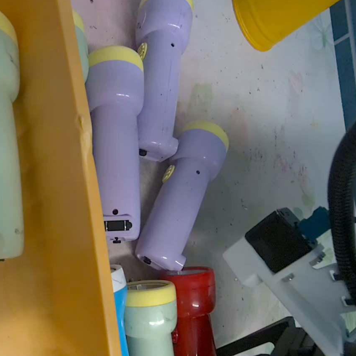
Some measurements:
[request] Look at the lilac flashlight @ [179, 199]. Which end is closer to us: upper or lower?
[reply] the lower end
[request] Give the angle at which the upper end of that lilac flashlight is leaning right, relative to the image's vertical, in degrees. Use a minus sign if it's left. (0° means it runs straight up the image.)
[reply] 24
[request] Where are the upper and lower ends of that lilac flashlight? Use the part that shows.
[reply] [213, 123] and [150, 266]
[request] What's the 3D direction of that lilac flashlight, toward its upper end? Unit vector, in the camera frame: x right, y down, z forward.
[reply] x=0.36, y=-0.78, z=0.51
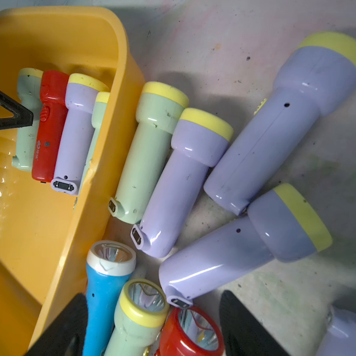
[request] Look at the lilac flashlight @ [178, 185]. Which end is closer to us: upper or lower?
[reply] the upper end
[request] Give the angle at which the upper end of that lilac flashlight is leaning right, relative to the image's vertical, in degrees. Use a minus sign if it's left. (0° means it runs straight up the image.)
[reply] 25
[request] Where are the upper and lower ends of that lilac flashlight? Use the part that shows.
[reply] [211, 114] and [146, 254]
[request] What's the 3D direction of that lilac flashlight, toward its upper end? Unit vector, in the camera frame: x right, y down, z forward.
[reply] x=0.43, y=-0.90, z=-0.10
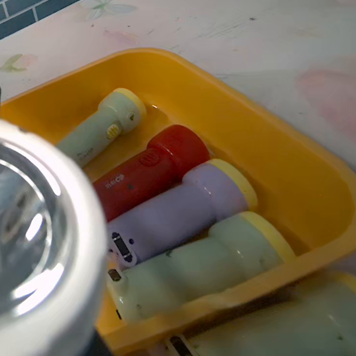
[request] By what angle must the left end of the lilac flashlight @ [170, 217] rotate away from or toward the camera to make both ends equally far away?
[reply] turn it 18 deg away from the camera
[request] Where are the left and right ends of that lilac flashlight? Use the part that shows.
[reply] [106, 254] and [243, 175]
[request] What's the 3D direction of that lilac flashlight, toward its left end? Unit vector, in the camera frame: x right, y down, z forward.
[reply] x=-0.77, y=0.52, z=-0.36
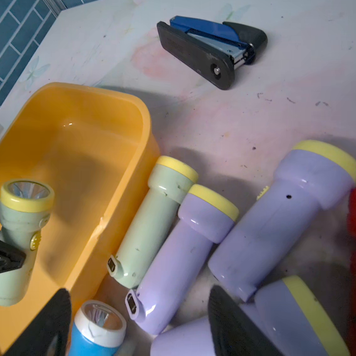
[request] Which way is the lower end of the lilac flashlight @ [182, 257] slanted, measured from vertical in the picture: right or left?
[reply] left
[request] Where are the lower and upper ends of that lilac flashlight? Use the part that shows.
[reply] [141, 329] and [217, 193]
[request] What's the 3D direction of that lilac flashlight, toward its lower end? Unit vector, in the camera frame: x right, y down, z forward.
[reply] x=-0.51, y=0.85, z=-0.13
